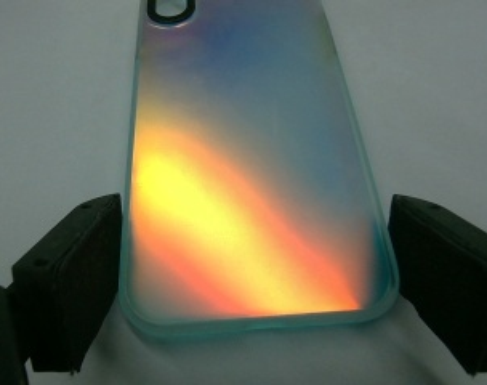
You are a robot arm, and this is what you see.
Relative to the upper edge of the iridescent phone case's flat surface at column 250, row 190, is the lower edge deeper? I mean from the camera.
no
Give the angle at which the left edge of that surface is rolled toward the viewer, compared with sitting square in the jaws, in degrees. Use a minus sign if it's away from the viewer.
-3
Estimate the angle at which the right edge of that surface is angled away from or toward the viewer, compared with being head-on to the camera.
away from the viewer by 2 degrees
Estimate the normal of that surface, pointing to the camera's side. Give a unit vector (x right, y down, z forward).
(0.01, -0.40, -0.92)
